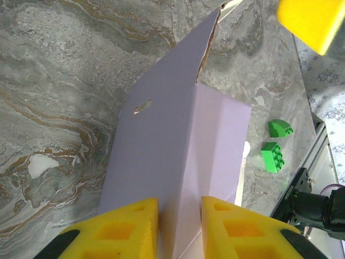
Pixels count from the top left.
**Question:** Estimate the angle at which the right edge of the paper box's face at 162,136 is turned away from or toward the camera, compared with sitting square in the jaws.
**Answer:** Toward by 57°

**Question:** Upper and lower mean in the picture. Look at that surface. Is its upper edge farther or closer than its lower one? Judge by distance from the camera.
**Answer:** Farther

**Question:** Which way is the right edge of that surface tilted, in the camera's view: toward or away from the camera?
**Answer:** Toward

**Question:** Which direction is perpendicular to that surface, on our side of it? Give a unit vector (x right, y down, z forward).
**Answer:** x=-0.86, y=-0.26, z=-0.45

